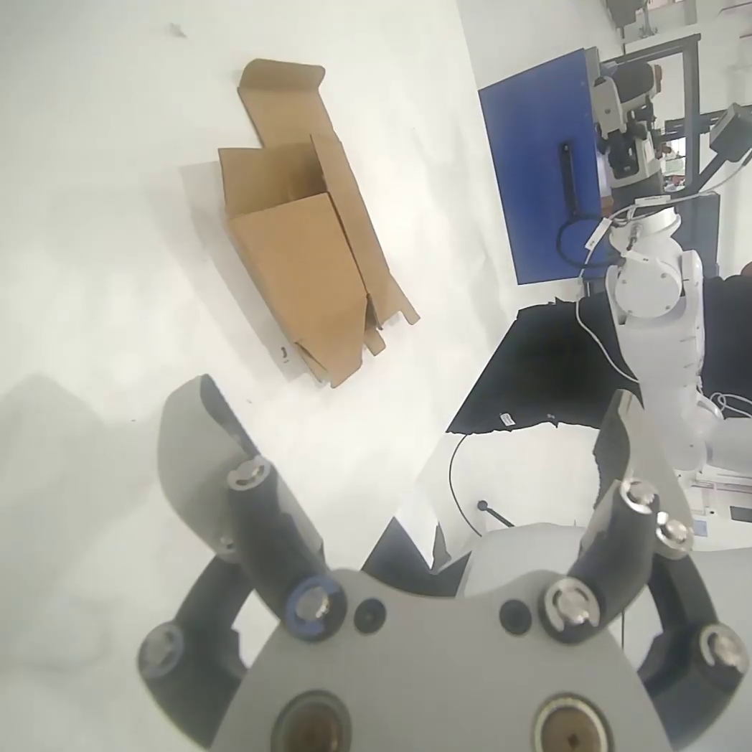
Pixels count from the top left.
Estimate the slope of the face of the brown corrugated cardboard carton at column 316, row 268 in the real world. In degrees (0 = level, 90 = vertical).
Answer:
3 deg
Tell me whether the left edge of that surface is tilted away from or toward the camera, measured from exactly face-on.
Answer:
toward
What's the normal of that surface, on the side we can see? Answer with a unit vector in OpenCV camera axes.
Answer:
(0.74, 0.05, -0.67)
